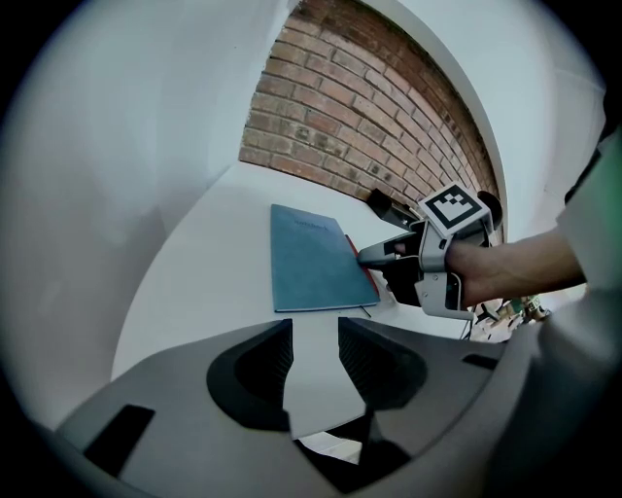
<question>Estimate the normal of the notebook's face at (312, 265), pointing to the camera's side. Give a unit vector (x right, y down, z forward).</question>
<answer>(0.35, -0.68, -0.64)</answer>
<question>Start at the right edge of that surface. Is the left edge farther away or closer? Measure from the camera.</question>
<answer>closer</answer>
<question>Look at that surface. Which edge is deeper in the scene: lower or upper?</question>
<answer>the upper edge</answer>
